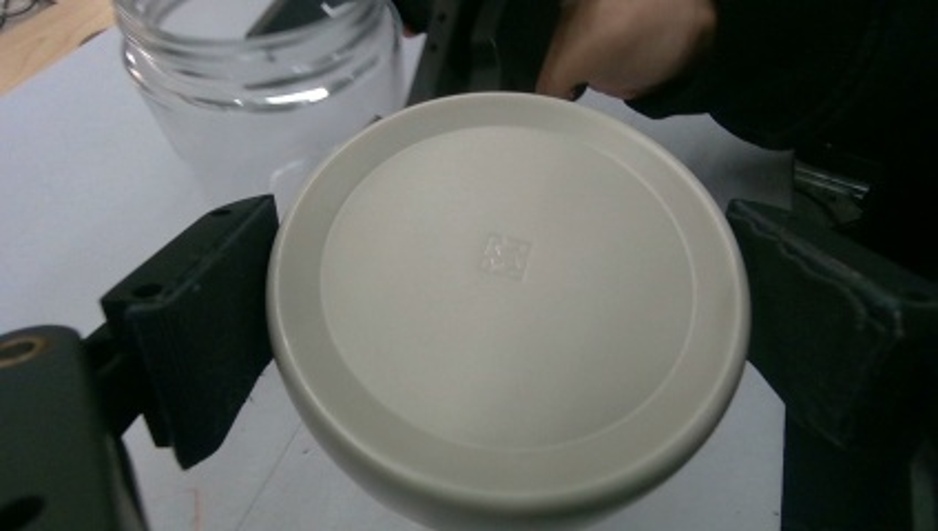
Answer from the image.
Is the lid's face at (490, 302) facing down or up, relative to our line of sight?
Up
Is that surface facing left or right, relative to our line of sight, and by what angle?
Right by 2 degrees
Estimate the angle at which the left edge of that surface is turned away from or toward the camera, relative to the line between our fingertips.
0 degrees
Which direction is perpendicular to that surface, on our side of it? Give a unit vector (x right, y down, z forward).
x=0.00, y=-0.45, z=-0.89
